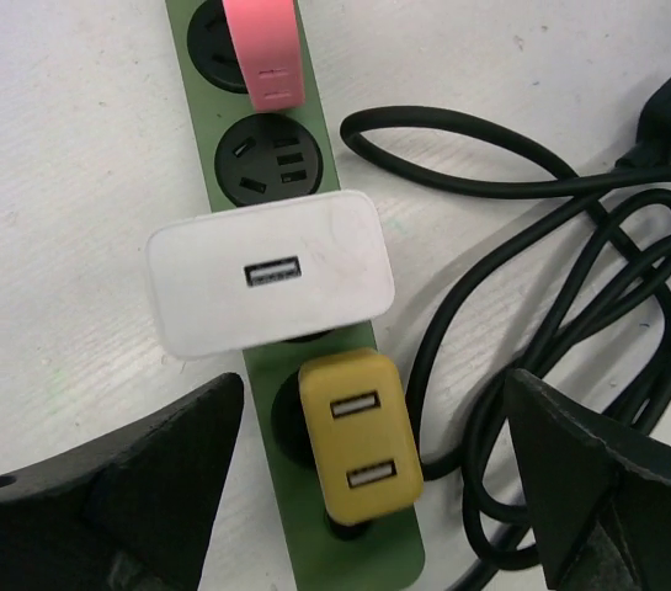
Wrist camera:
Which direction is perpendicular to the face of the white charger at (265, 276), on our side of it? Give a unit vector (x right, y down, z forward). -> [0.04, -0.06, -1.00]
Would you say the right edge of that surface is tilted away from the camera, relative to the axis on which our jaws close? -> yes
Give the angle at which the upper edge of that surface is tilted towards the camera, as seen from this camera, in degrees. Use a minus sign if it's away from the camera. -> -6
